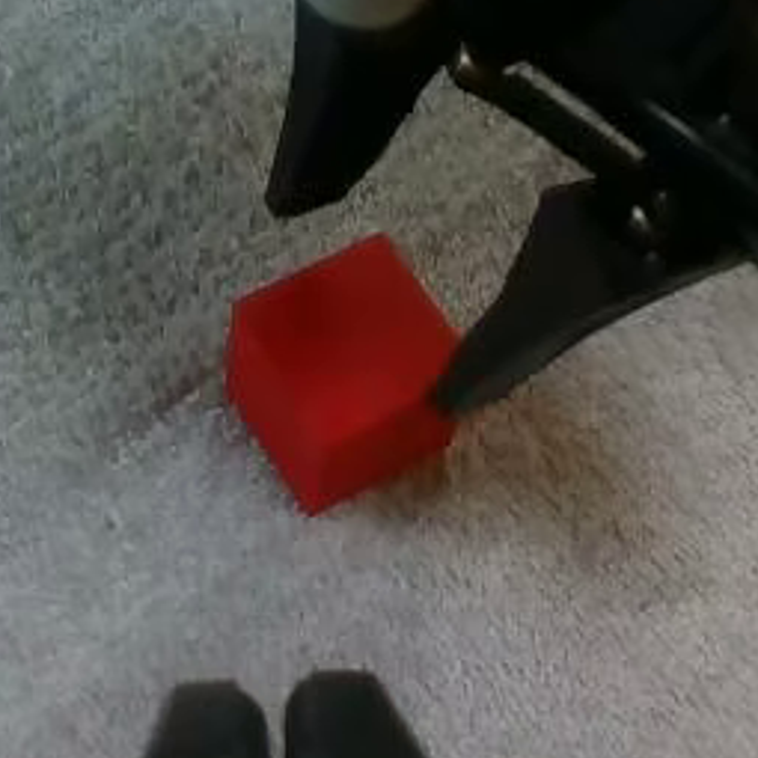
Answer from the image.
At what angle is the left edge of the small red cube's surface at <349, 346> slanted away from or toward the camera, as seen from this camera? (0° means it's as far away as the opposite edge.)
toward by 6°
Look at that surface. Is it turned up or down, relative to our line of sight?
up
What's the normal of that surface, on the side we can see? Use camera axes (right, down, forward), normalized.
(0.11, -0.43, -0.90)
